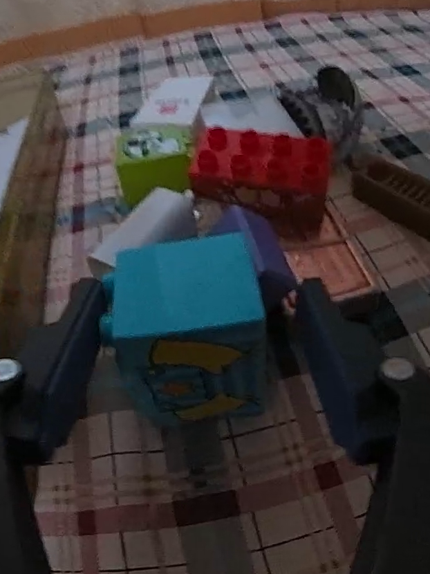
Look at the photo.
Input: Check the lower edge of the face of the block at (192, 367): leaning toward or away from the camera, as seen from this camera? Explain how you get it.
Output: Normal (right, down, forward): x=0.12, y=0.75, z=-0.65
Result: Away from the camera.
